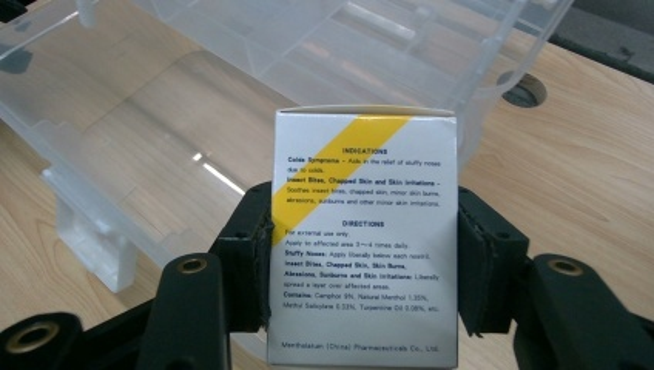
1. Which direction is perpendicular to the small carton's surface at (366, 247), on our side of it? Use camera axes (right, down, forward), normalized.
[-0.02, -0.11, -0.99]
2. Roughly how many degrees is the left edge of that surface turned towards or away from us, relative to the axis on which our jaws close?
Away from us by 2°
